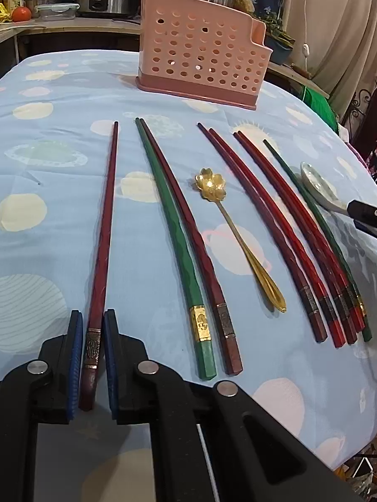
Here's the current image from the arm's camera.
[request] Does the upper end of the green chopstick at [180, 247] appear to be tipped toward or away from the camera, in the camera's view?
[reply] Away.
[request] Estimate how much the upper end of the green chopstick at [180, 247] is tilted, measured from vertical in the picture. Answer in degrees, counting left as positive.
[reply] 16
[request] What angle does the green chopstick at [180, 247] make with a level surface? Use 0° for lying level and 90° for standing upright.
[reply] 1 degree.
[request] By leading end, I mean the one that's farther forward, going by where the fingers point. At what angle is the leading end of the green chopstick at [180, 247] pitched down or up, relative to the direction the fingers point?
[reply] 41 degrees up.
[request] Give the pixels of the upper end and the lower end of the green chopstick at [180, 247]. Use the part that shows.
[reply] [136, 118] and [209, 379]
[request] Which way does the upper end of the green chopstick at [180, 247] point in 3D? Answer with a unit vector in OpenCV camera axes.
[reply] x=-0.25, y=-0.83, z=0.50
